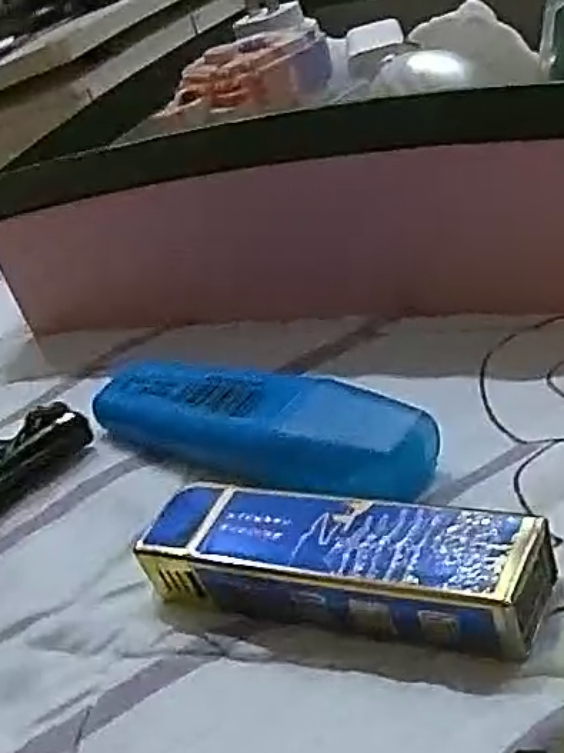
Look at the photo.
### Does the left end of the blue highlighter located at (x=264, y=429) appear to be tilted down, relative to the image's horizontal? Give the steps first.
Ends: left (x=91, y=402); right (x=439, y=458)
Result: No

